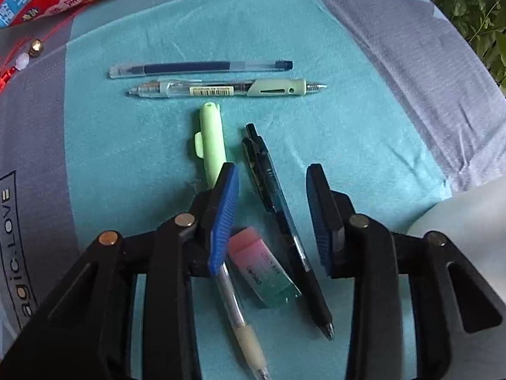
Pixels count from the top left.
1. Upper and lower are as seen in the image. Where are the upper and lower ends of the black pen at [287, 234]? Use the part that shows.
[247, 124] and [332, 339]
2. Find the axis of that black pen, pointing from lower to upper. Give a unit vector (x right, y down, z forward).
x=-0.32, y=-0.93, z=0.16
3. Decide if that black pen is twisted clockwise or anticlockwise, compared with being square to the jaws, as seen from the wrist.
Anticlockwise.
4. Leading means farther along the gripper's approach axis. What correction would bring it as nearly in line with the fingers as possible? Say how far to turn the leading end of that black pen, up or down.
Turn it 48° down.
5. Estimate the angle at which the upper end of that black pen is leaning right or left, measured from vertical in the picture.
22° left.
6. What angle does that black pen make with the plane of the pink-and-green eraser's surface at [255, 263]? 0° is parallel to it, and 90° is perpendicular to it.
5°.
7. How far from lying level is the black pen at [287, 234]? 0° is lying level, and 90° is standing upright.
1°.
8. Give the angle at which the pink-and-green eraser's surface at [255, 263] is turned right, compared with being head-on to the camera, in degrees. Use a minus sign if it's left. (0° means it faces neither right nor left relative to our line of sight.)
1
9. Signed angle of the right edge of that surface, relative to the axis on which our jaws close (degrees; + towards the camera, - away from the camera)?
-4
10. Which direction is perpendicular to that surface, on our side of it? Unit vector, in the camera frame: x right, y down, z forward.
x=0.01, y=-0.27, z=-0.96
